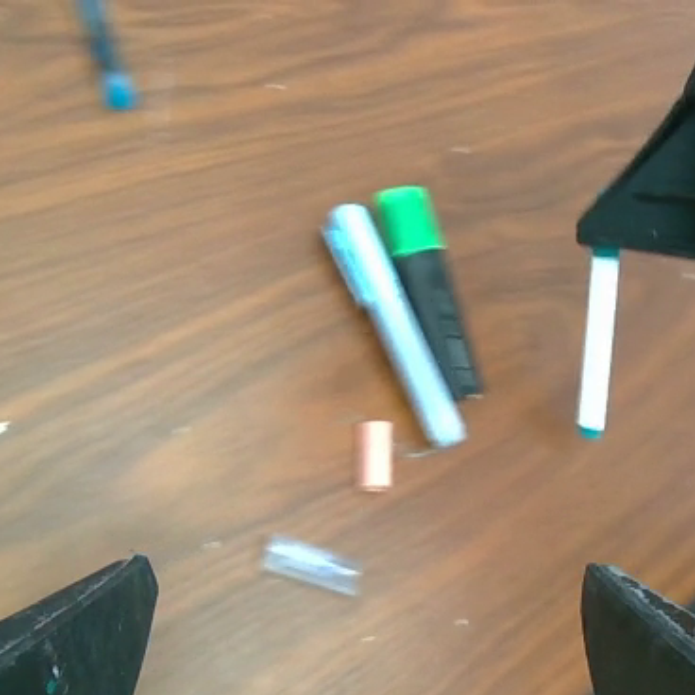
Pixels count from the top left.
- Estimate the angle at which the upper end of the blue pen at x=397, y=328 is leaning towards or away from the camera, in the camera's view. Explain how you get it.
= Ends: upper x=336, y=207; lower x=455, y=444
Axis, lower to upper (right, down, forward): (-0.45, -0.89, 0.11)
Result: Away by 6°
